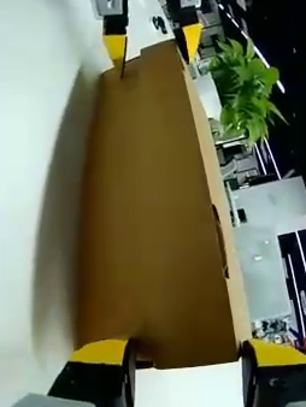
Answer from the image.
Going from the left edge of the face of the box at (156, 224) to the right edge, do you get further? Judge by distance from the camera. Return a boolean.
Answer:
false
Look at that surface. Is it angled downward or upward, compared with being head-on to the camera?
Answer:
up
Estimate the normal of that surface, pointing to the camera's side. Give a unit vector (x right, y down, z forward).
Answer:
(-0.45, -0.43, -0.78)
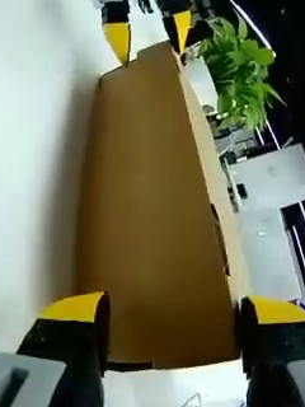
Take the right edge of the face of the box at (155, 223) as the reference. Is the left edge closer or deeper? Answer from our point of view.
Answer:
deeper
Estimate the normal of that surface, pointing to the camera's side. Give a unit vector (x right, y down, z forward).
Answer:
(-0.50, -0.44, -0.75)
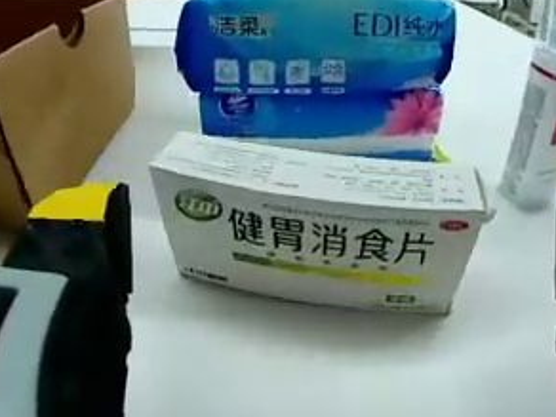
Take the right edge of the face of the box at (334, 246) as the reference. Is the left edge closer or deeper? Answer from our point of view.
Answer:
deeper
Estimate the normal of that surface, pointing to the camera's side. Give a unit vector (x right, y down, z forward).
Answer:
(-0.24, 0.67, -0.70)
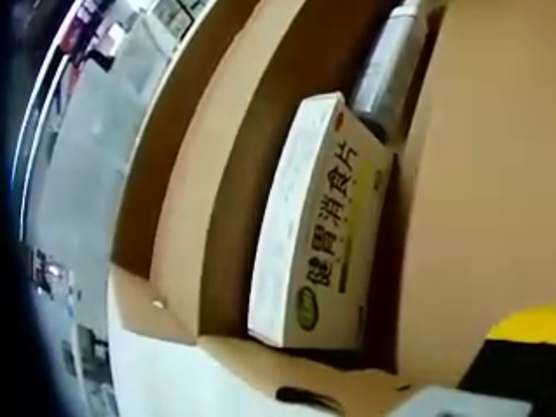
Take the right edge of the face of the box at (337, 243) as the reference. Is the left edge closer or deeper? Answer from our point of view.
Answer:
closer
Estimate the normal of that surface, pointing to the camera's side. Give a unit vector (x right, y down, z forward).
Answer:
(0.62, 0.08, -0.78)
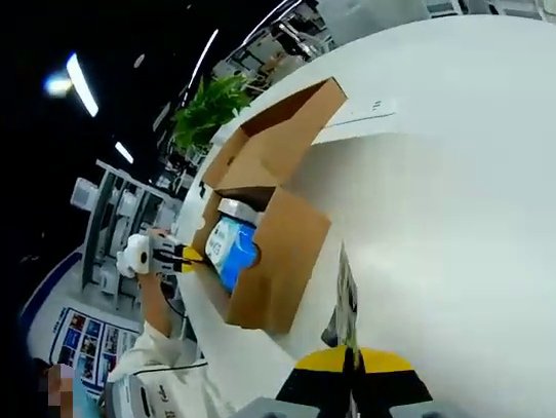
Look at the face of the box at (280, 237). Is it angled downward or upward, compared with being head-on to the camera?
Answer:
down
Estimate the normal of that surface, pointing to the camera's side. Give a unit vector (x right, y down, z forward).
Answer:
(0.53, 0.11, -0.84)
